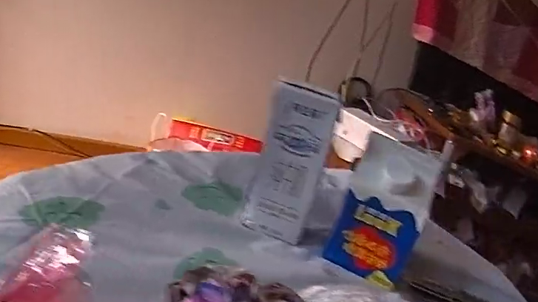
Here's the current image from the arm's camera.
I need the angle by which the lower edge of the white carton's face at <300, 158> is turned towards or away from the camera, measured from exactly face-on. 18 degrees away
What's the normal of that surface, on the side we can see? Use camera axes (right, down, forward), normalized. [-0.17, 0.29, -0.94]
